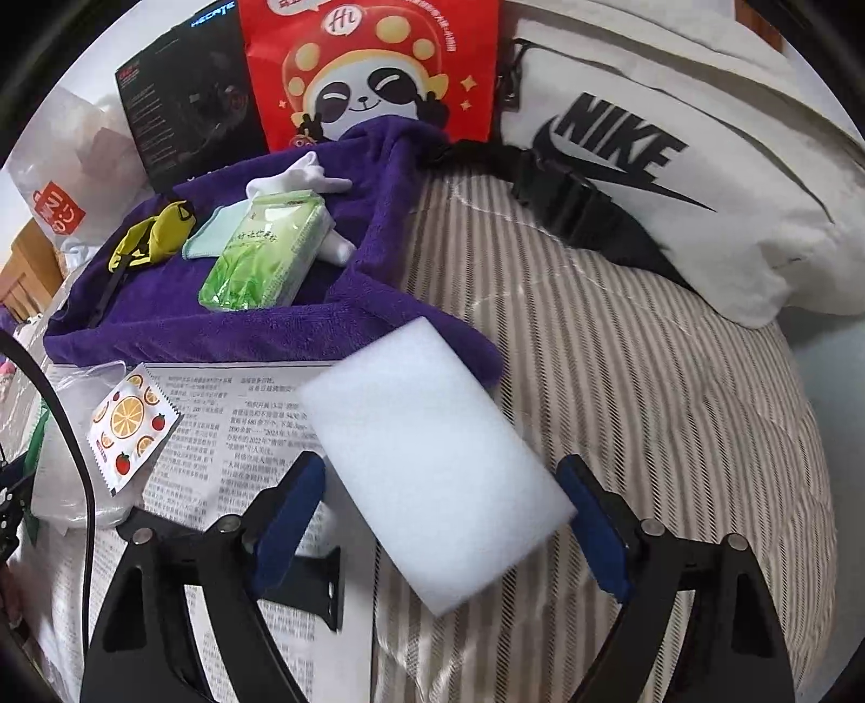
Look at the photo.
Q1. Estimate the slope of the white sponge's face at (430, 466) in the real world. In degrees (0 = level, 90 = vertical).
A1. 7°

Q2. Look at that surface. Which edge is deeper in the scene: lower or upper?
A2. The upper edge

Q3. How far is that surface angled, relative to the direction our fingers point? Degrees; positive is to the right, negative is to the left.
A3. -2

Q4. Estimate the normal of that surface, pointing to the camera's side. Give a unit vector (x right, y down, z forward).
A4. (-0.04, -0.48, -0.87)

